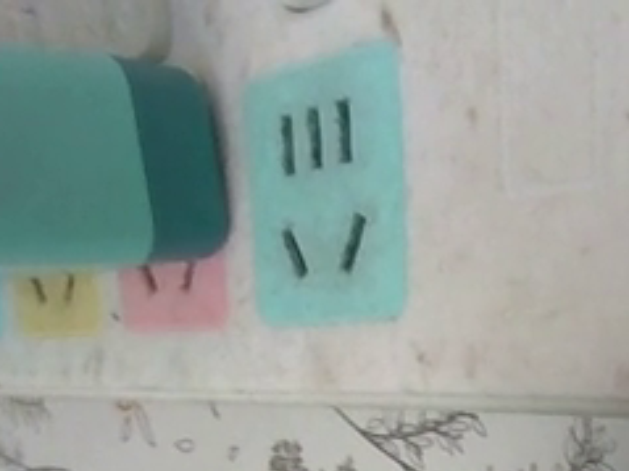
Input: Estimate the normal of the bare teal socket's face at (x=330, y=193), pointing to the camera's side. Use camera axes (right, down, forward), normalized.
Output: x=-0.80, y=-0.03, z=-0.60
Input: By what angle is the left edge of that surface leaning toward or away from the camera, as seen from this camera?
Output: 52° away
